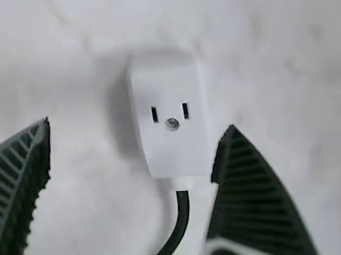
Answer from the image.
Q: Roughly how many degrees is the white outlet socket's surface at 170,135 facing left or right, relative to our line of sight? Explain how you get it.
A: Normal (right, down, forward): (0.14, 0.46, -0.88)
Result: Right by 9 degrees.
